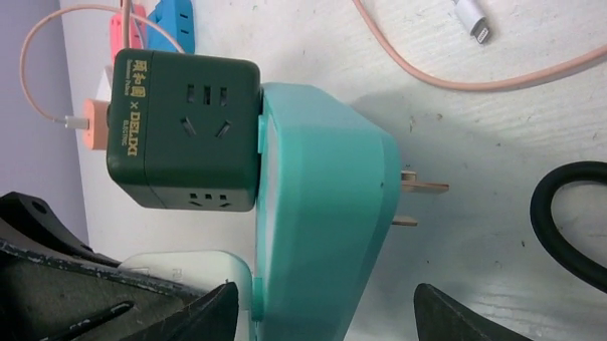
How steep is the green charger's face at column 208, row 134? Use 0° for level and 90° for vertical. 54°
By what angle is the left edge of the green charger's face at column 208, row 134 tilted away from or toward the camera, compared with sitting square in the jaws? toward by 7°
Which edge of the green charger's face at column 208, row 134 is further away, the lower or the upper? upper
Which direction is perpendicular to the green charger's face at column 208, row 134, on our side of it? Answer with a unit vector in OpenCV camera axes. (0.06, -0.30, -0.95)
